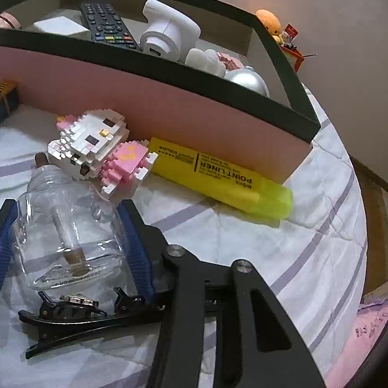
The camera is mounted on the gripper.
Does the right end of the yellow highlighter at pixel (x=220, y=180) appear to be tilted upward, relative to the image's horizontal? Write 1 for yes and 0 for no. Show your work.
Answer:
Ends: right (x=290, y=210); left (x=146, y=150)
Result: 0
